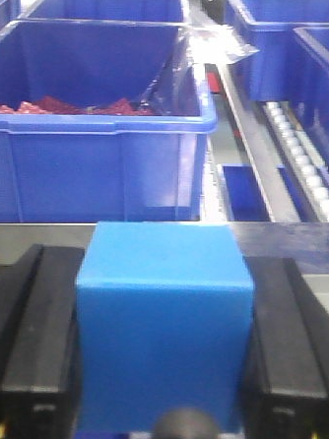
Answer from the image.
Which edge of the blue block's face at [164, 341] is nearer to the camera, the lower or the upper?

the upper edge

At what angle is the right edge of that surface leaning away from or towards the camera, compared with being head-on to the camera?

0°

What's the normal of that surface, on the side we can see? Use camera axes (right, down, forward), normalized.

[0.00, 0.50, -0.87]

